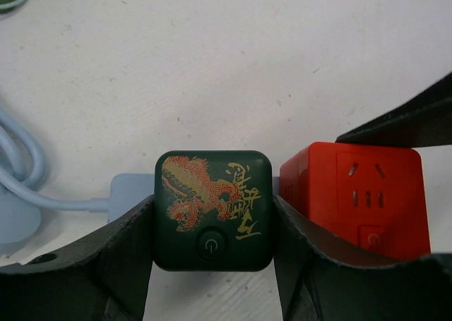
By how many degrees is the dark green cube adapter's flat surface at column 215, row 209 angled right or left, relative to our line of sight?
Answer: Left by 2 degrees.
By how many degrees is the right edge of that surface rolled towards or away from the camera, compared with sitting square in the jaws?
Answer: 0 degrees.
